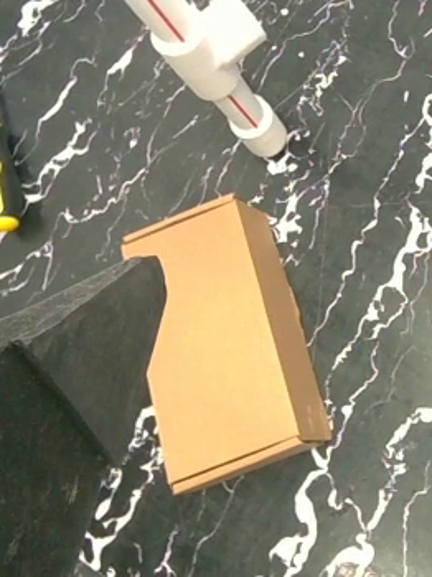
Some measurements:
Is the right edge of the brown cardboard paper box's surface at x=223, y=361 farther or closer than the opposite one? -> closer
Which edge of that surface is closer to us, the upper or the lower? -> lower
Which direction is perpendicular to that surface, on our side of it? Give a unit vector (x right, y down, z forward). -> (-0.40, -0.23, -0.89)
